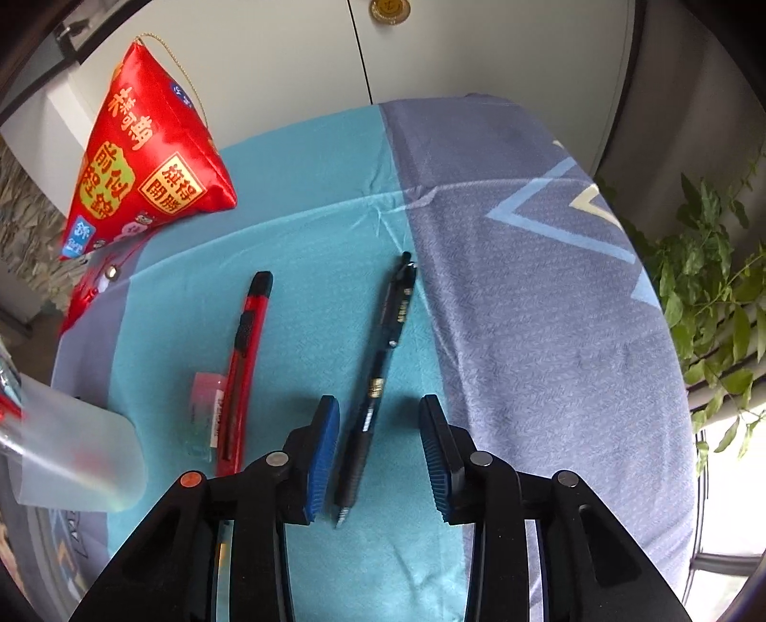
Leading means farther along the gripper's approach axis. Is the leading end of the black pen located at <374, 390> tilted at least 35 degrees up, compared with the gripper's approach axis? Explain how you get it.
Ends: upper <410, 253>; lower <336, 526>
Axis, lower to upper (right, down, forward): (0.25, -0.87, 0.42)
Fingers: (-0.01, -0.20, 0.98)
Result: Yes.

